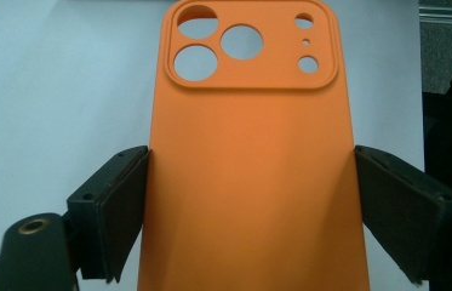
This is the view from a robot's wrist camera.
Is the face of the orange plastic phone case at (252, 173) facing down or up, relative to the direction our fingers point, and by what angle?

up by 32°

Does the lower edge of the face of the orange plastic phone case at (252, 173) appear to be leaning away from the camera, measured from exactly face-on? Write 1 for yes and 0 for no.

0

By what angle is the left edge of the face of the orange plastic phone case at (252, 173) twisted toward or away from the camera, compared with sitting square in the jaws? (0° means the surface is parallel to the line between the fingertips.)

away by 1°

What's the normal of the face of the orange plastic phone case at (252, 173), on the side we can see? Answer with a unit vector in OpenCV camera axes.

[0.00, -0.26, -0.97]

